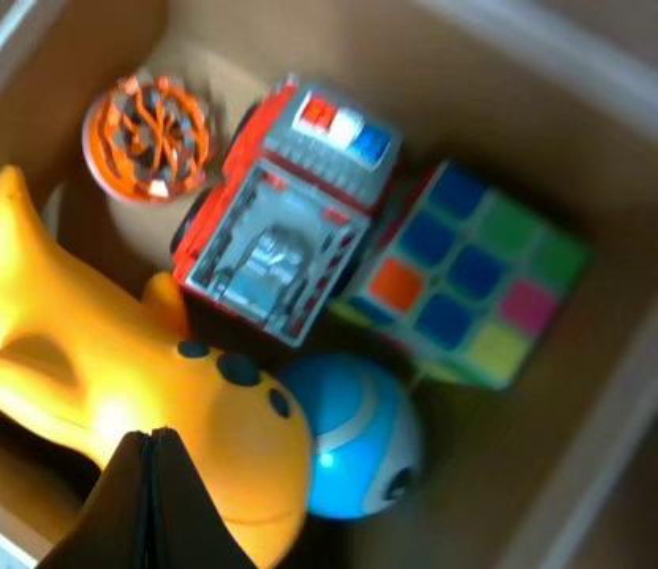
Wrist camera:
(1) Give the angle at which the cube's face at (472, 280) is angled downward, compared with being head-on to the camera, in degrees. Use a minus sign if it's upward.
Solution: -8
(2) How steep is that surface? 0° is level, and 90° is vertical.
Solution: 1°
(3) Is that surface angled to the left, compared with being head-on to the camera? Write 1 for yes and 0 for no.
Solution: 0
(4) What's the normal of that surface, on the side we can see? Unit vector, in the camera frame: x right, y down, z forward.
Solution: x=0.29, y=-0.11, z=-0.95
